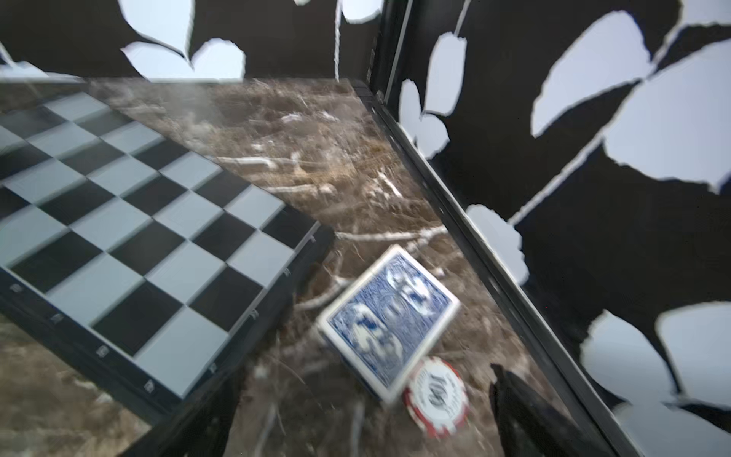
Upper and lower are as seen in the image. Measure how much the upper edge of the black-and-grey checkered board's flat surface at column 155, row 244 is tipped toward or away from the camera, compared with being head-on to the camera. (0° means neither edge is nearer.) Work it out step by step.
Normal (right, down, forward): [0.20, -0.61, -0.76]
Result: Away from the camera by 38 degrees.

